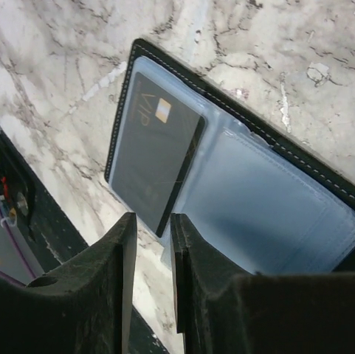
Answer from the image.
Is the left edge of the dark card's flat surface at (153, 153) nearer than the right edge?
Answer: no
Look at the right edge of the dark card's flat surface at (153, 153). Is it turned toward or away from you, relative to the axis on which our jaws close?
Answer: toward me
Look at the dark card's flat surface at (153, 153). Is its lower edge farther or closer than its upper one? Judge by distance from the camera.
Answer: farther
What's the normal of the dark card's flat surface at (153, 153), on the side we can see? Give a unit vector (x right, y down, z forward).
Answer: (-0.69, 0.25, -0.68)
